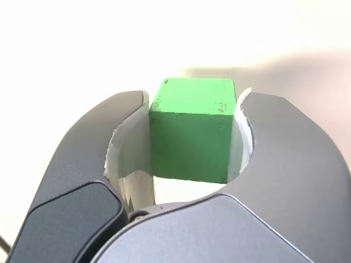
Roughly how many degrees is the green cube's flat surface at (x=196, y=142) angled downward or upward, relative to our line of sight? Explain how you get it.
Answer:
Normal (right, down, forward): (-0.10, 0.43, -0.90)
Result: 28 degrees down
